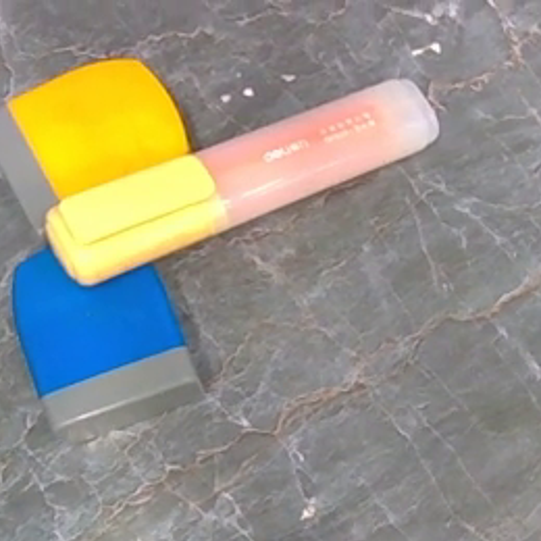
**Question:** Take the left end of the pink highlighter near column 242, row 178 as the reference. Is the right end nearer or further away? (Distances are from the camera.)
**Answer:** Further away.

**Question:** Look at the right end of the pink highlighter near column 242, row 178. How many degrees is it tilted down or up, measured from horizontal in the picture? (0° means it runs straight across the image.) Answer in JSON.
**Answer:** {"direction": "up", "degrees": 21}

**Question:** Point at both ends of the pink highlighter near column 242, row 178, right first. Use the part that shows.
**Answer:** column 432, row 106 and column 53, row 251

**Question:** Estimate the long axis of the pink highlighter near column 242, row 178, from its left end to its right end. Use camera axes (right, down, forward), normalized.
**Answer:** x=0.87, y=-0.37, z=0.34

